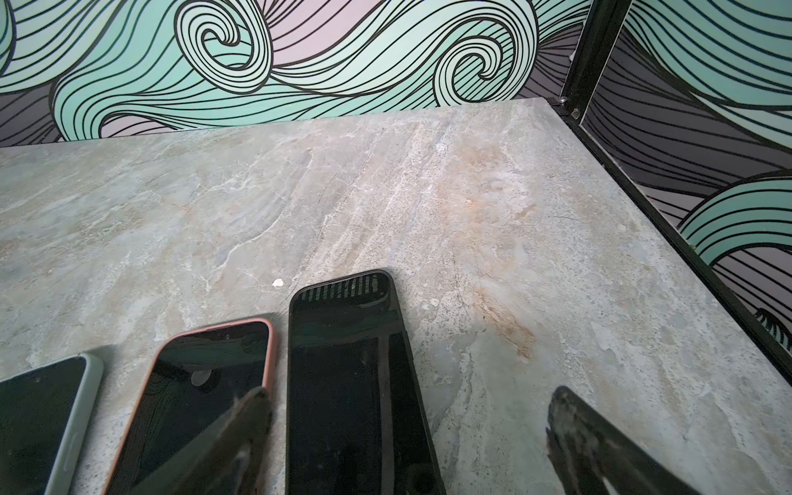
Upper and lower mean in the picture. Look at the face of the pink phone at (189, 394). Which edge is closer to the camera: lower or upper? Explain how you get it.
Normal (right, down, forward): x=-0.09, y=-0.64, z=-0.77
Result: The lower edge.

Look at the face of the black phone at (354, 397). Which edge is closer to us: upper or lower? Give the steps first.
Normal (right, down, forward): x=-0.09, y=-0.64, z=-0.77
Result: The lower edge.

